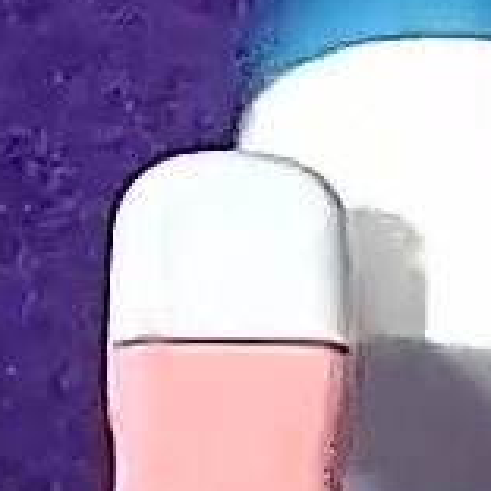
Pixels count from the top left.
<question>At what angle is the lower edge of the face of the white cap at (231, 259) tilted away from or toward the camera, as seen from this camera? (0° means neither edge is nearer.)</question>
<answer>28 degrees toward</answer>
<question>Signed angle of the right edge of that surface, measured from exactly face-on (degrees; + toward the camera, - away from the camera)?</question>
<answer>3</answer>
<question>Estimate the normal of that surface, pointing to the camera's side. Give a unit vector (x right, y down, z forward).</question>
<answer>(-0.04, -0.47, -0.88)</answer>
